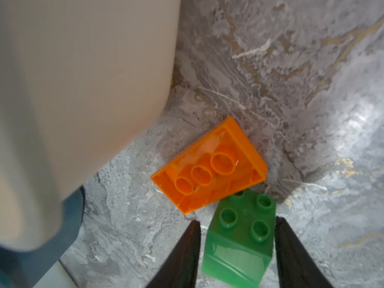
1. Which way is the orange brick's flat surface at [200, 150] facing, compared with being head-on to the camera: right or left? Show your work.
Normal (right, down, forward): (-0.50, 0.49, -0.71)
Result: left
